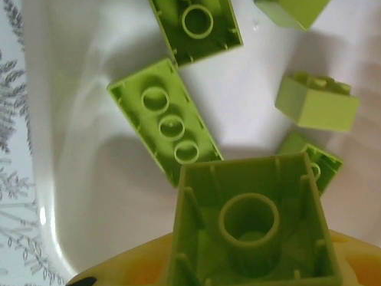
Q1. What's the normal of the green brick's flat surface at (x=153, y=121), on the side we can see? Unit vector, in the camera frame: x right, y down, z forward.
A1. [0.13, 0.42, -0.90]

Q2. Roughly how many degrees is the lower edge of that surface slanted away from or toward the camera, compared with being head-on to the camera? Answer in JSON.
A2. {"direction": "away", "degrees": 21}

